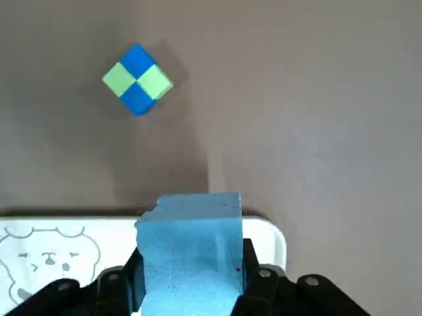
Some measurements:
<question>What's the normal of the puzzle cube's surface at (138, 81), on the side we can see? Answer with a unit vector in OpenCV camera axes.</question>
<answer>[0.00, 0.22, -0.97]</answer>
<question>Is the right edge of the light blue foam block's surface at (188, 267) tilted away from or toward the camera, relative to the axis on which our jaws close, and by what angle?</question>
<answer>4° toward</answer>
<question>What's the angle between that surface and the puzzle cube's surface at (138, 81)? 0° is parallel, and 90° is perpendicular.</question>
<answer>11°</answer>
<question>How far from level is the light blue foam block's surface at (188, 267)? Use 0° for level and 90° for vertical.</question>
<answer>9°</answer>
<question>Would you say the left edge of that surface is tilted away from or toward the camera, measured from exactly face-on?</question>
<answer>Away</answer>
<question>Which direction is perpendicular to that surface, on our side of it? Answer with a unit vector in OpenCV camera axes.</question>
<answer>[-0.08, 0.04, -1.00]</answer>
